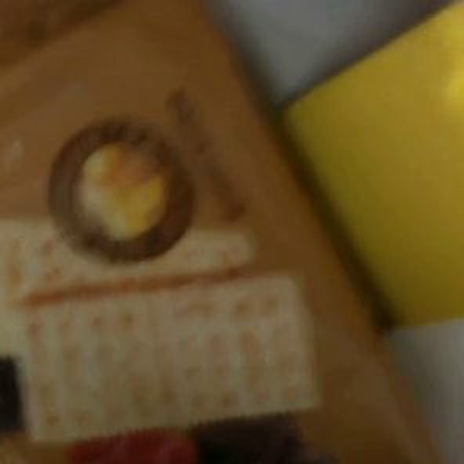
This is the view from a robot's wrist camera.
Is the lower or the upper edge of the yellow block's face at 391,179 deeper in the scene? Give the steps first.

Normal (right, down, forward): (-0.66, 0.36, -0.66)
Result: Lower.

